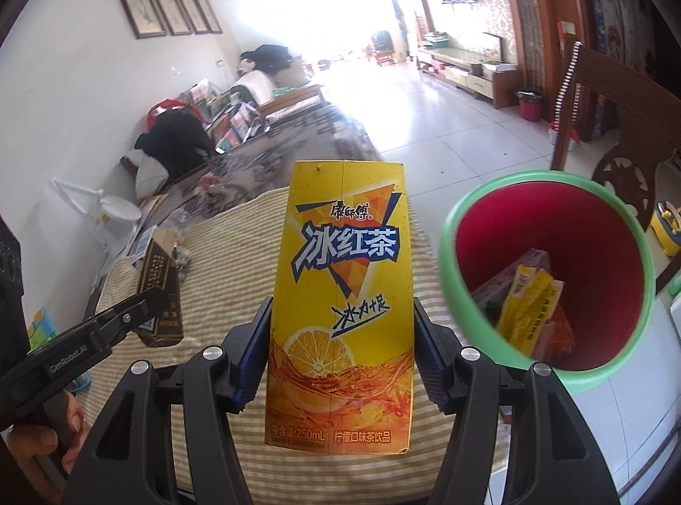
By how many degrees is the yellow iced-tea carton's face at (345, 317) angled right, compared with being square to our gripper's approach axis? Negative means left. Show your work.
Normal (right, down, forward): (-0.04, -0.33, -0.94)
Fingers: (0.00, -0.31, 0.95)
Result: -3
